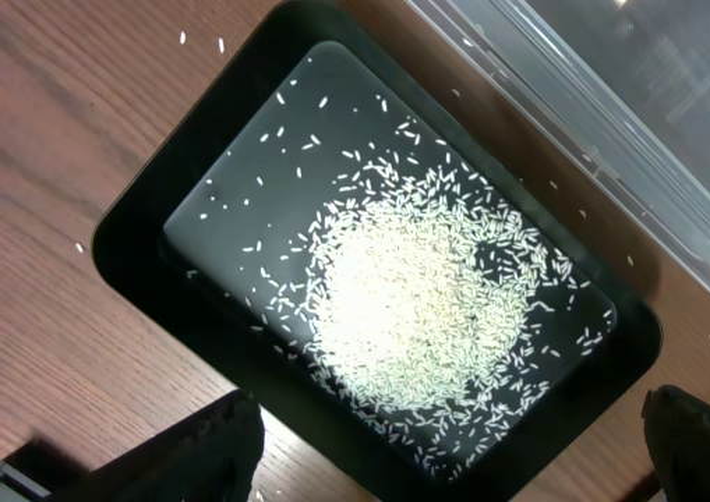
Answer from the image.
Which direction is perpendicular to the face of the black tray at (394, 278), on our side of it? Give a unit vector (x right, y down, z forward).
[-0.18, 0.17, -0.97]
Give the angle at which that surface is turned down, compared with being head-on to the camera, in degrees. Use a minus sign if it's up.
13
